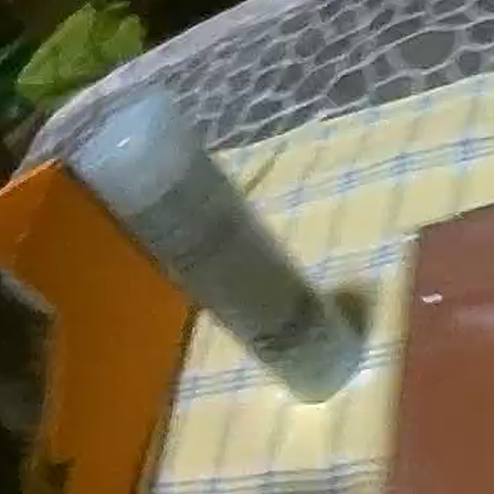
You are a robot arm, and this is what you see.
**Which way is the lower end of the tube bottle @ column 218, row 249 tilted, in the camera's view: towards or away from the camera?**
away

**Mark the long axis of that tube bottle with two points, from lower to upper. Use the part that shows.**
column 347, row 385 and column 100, row 106

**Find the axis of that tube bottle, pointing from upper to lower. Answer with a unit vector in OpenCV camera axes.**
x=0.61, y=0.65, z=0.46

